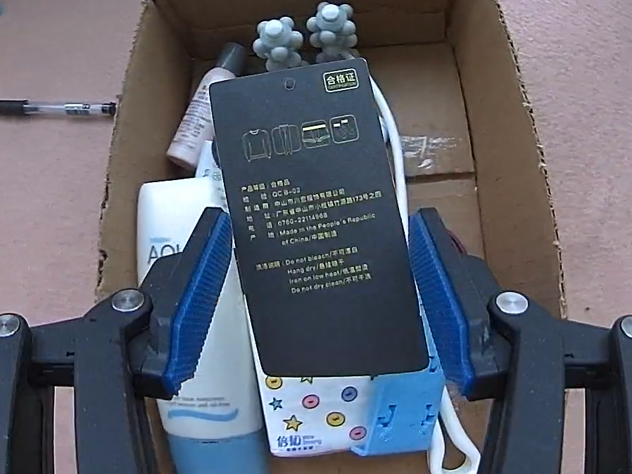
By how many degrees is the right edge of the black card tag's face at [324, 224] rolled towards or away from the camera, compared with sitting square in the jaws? towards by 4 degrees
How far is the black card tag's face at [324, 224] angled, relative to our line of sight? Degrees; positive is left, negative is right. 3
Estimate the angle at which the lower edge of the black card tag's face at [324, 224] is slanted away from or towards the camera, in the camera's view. away by 3 degrees
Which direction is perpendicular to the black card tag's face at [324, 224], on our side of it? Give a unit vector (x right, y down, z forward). [-0.07, 0.07, -0.99]
